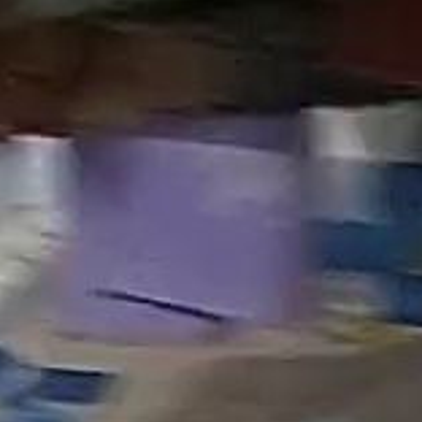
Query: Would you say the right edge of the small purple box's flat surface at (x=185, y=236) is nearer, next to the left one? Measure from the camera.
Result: Yes
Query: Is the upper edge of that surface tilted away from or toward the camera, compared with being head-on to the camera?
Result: Toward the camera
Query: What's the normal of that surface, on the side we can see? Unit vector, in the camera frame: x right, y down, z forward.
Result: x=-0.77, y=0.22, z=-0.59
